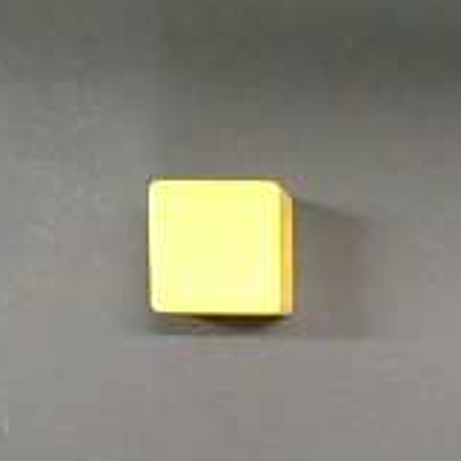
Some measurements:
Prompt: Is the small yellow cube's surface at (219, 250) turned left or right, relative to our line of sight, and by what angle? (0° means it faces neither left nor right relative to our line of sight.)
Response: left by 8 deg

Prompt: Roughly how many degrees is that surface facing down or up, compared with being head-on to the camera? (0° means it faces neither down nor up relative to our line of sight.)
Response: up by 7 deg

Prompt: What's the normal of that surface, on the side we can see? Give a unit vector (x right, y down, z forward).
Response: (-0.12, -0.13, -0.98)

